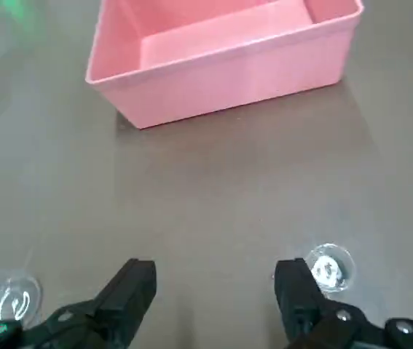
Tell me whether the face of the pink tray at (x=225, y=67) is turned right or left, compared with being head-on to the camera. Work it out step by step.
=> Normal (right, down, forward): (0.10, 0.90, -0.43)
Result: right
